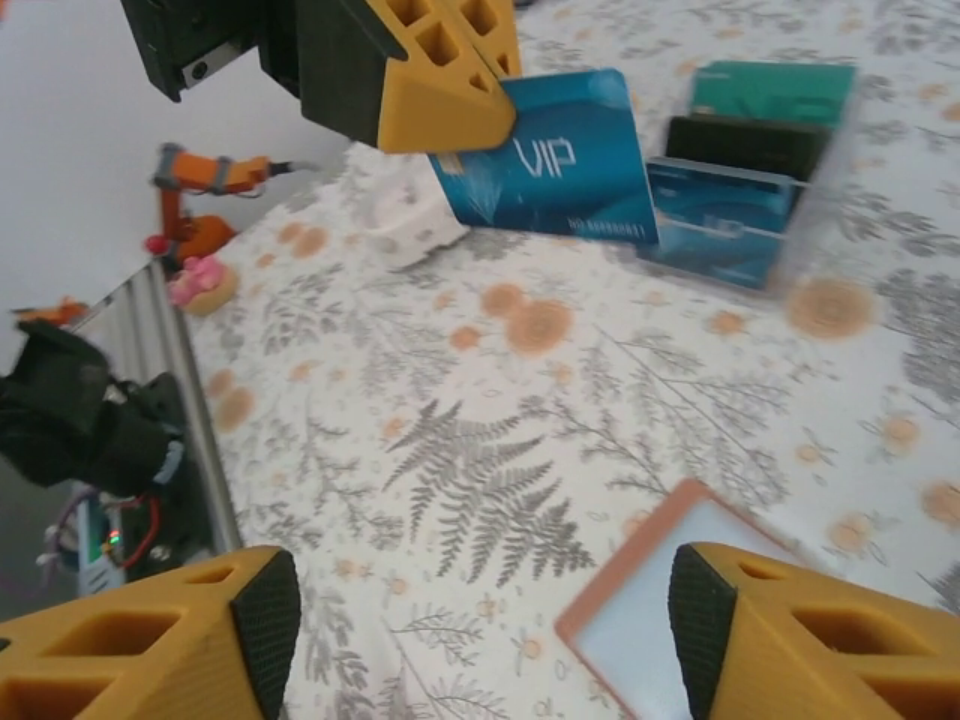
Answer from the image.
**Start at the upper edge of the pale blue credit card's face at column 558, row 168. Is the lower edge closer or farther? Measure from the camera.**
farther

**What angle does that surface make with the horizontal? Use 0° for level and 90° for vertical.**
78 degrees

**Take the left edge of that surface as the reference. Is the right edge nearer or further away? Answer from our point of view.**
nearer

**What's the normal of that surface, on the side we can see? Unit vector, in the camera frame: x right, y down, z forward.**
[-0.56, 0.69, -0.45]

